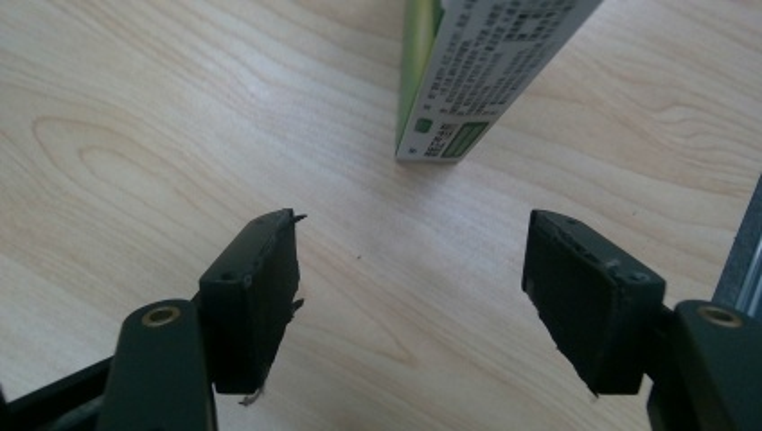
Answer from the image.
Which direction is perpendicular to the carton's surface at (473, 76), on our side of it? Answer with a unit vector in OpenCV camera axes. [0.00, 0.99, -0.16]
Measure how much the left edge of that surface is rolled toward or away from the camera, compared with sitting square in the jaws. 0°
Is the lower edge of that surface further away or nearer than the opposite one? further away
